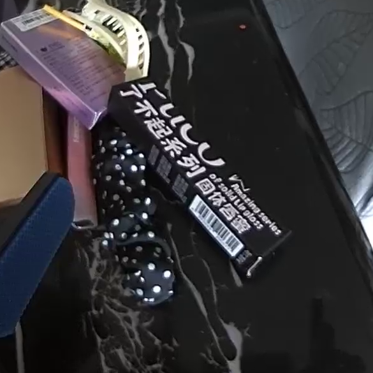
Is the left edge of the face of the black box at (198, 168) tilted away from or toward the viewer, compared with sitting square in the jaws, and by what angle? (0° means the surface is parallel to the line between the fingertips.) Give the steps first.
Normal (right, down, forward): x=0.28, y=-0.56, z=-0.78
Line between the fingertips: x=0.99, y=0.02, z=-0.12
Result: 21° toward the viewer
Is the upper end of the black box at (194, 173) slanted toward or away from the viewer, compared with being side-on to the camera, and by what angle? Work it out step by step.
Ends: upper (124, 81); lower (269, 262)
Axis, lower to upper (right, down, forward): x=-0.58, y=-0.76, z=0.31
Result: 21° away from the viewer
